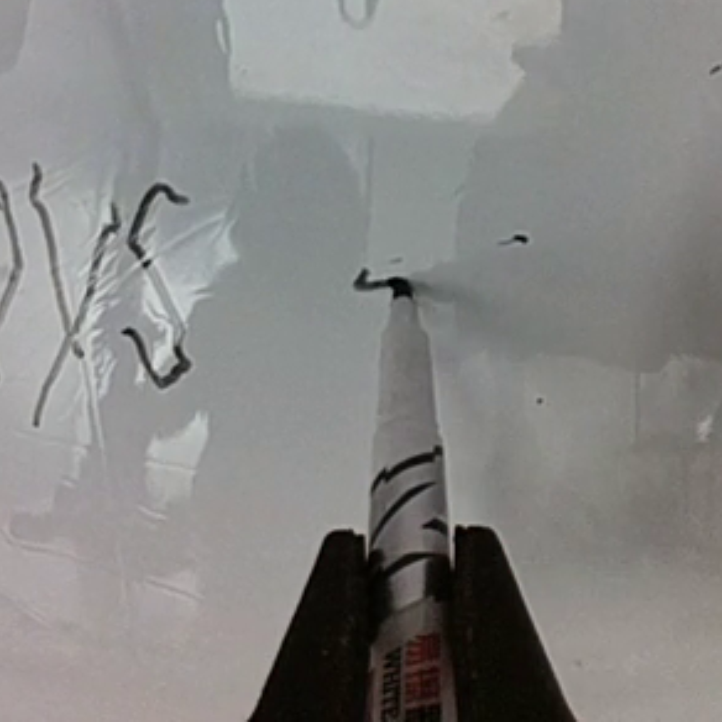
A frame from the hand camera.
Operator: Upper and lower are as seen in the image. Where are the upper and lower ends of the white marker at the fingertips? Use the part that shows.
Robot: (405, 272) and (415, 721)
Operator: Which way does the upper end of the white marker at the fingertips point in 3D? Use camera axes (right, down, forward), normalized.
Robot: (0.04, -0.49, 0.87)
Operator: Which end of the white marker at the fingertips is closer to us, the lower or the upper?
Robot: lower
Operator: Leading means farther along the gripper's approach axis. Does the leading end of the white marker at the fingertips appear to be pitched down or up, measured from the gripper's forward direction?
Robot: down
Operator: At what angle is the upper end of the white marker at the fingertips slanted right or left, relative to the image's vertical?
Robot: 1° left
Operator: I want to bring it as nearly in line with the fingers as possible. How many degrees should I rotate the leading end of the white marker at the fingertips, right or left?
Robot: turn it 1° right
